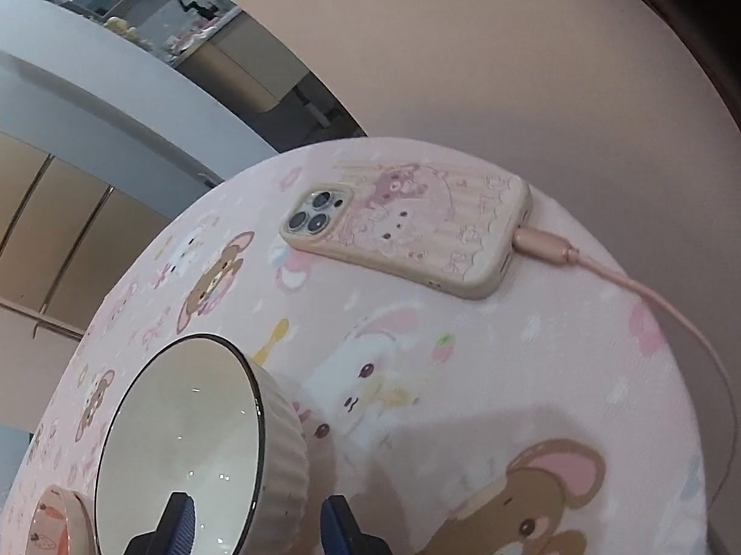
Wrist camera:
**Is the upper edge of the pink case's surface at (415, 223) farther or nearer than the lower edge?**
farther

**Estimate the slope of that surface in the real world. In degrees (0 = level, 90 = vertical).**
0°

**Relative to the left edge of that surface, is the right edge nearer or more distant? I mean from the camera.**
nearer

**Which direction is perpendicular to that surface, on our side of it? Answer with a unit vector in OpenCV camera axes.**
(-0.47, -0.54, -0.70)

